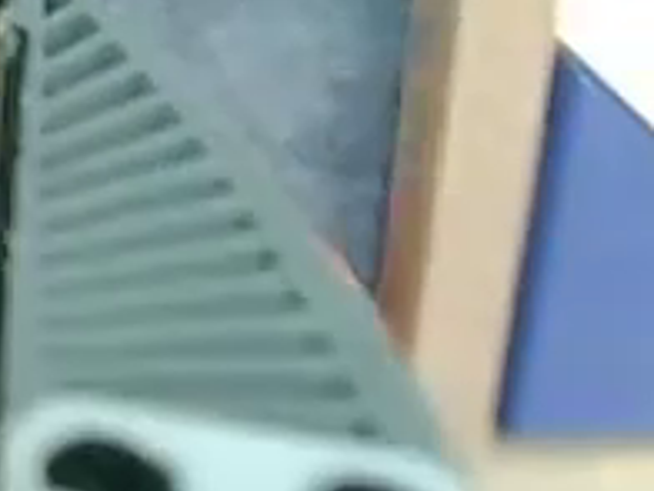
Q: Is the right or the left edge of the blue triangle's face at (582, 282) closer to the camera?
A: Left.
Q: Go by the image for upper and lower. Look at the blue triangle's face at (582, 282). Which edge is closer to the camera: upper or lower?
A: Upper.
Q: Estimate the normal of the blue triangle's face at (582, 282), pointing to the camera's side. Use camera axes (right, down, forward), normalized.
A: x=0.31, y=0.56, z=-0.77
